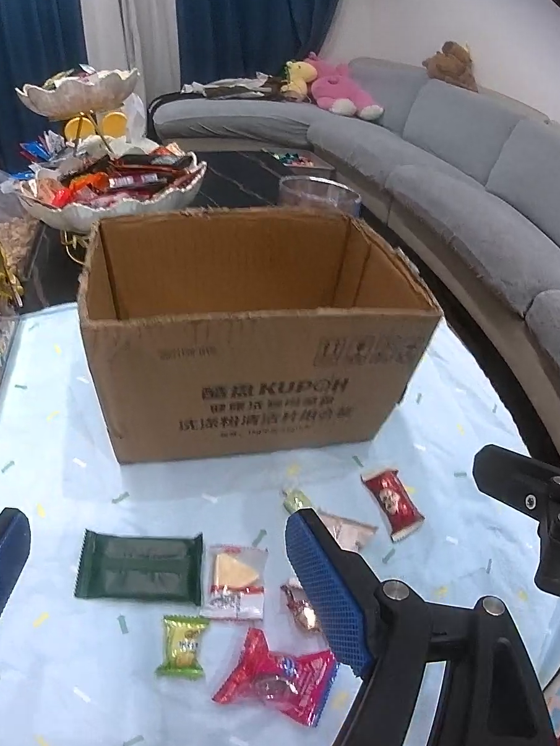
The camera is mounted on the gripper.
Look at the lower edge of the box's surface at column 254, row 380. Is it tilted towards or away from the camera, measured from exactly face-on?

away

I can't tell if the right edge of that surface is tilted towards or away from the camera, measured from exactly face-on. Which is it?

away

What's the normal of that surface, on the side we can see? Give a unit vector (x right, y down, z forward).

(0.24, 0.74, -0.63)

